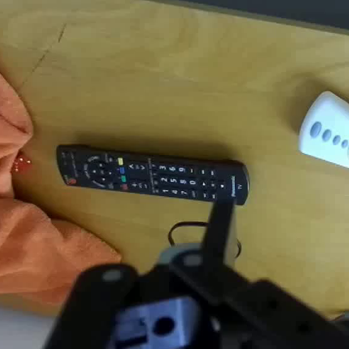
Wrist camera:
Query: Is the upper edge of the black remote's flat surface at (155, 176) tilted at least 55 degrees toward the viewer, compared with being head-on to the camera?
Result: no
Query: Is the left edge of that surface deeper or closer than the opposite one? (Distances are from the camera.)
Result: deeper
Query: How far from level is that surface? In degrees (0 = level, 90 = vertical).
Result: 1 degree
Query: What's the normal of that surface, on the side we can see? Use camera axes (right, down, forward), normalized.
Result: x=-0.35, y=0.50, z=-0.79
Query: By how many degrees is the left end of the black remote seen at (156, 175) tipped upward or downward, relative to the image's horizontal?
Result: up by 6 degrees
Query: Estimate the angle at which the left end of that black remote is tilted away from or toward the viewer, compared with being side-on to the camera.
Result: away by 23 degrees
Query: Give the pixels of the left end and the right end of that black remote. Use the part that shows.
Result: (54, 164) and (249, 185)
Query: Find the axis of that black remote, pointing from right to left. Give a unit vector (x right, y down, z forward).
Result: x=-0.93, y=-0.10, z=0.34
